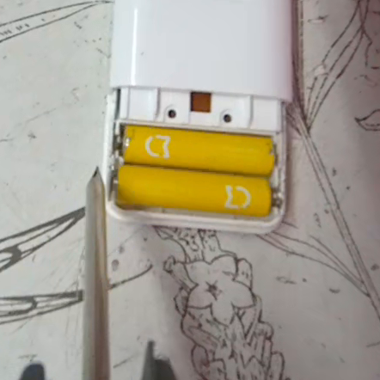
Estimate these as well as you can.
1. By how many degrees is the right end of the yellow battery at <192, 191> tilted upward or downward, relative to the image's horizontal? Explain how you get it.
Ends: right <272, 198>; left <116, 183>
Result: Downward by 6°.
